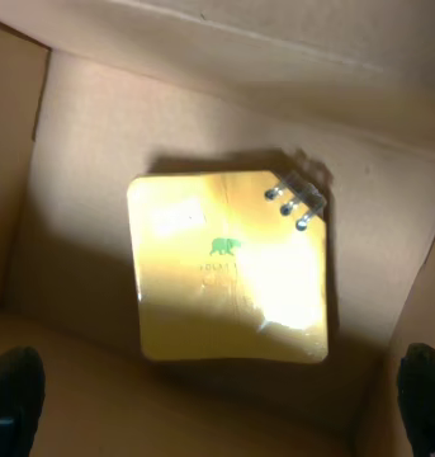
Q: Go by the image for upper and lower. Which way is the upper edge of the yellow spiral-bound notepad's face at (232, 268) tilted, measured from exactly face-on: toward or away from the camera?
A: toward
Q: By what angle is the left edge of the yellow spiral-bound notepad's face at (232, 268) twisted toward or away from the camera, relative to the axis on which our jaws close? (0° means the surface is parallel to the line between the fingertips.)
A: 10° away
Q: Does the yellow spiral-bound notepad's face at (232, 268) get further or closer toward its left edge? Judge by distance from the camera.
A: further
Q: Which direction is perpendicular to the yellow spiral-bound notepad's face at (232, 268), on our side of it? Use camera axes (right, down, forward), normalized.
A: (-0.17, 0.15, -0.97)
